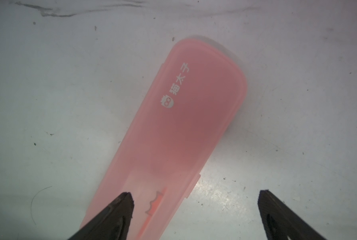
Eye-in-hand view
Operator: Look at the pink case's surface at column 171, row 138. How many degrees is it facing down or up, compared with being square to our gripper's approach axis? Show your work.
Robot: Normal (right, down, forward): (-0.08, 0.14, -0.99)
Fingers: (0.08, -0.45, 0.89)
Result: Up by 18°.
